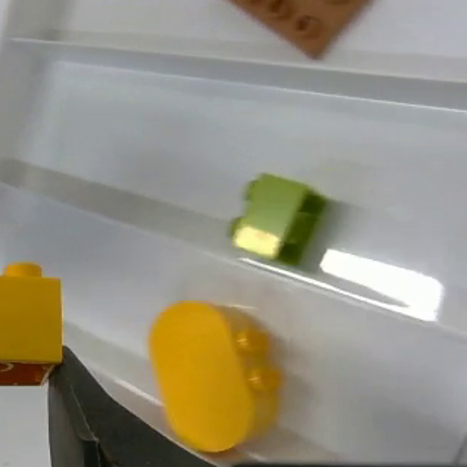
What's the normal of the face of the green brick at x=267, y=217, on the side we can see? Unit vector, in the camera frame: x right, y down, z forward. [-0.38, -0.19, -0.90]
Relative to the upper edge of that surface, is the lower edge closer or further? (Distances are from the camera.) closer
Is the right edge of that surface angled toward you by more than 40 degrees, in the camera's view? no
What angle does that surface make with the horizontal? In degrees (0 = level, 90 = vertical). 4 degrees
